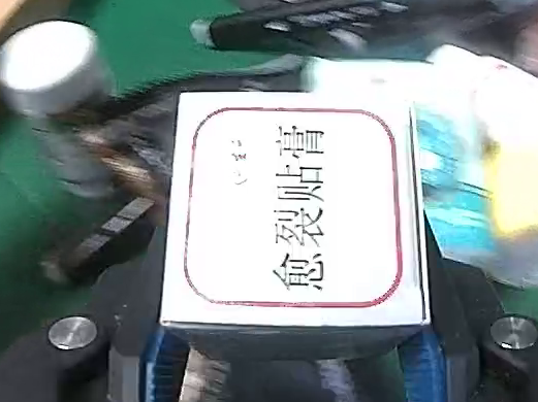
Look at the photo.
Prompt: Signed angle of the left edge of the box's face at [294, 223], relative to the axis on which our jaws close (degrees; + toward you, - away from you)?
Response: 0

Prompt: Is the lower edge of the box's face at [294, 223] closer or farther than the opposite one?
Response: Closer.

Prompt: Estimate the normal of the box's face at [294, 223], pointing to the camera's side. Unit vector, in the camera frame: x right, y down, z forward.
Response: [-0.02, -0.39, -0.92]

